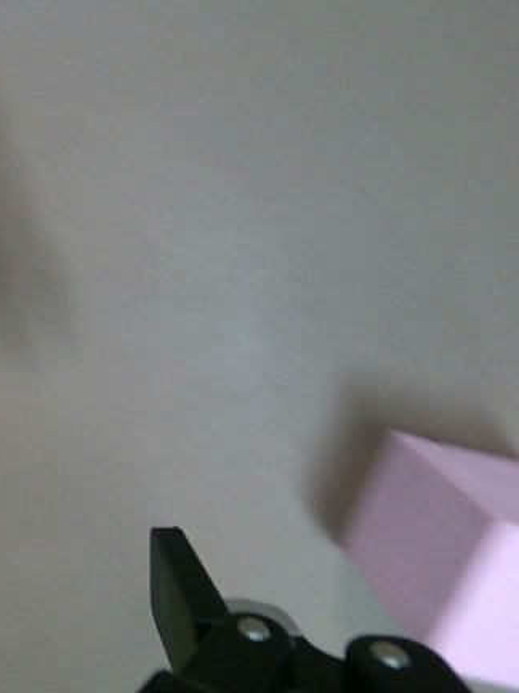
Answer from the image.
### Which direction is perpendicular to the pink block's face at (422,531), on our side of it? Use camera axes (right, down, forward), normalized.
x=-0.90, y=-0.24, z=-0.37

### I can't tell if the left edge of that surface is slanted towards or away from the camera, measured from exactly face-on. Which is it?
away

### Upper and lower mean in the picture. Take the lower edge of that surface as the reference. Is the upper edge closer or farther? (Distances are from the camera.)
farther

